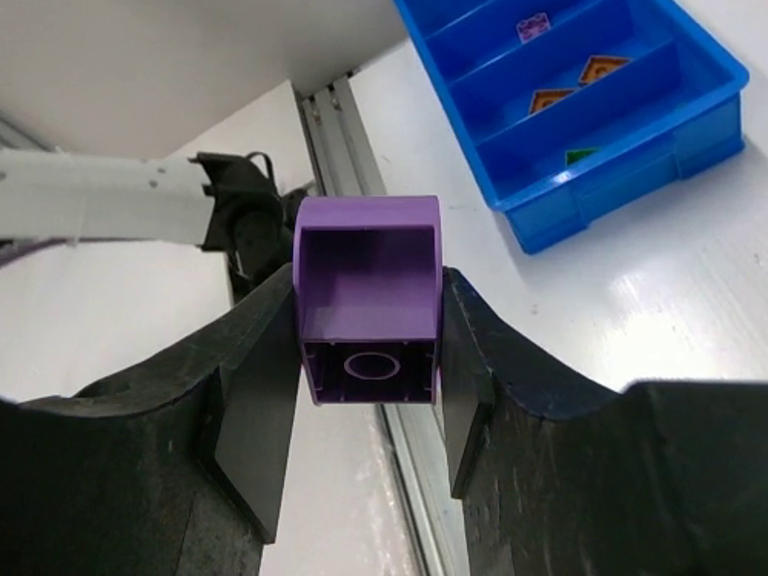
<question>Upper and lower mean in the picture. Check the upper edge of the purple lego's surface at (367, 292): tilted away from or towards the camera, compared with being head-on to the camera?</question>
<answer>away</answer>
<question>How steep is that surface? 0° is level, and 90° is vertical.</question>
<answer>22 deg</answer>
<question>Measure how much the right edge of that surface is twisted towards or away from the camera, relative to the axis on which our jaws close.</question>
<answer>towards by 7 deg</answer>
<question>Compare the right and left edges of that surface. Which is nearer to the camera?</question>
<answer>right</answer>
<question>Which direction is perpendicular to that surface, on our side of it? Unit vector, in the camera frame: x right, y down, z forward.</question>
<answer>(-0.14, -0.28, -0.95)</answer>
